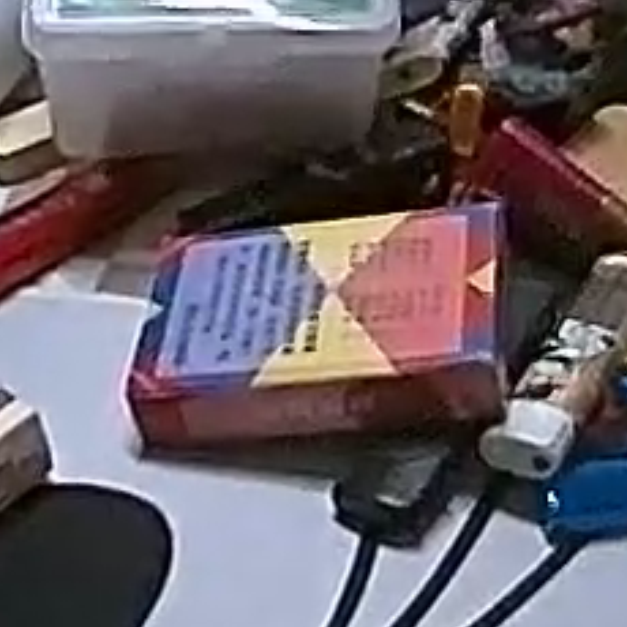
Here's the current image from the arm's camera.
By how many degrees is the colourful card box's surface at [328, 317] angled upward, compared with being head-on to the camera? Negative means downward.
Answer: 48
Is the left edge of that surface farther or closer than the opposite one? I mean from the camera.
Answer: Farther.
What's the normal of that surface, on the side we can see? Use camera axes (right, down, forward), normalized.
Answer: [-0.21, -0.73, -0.65]
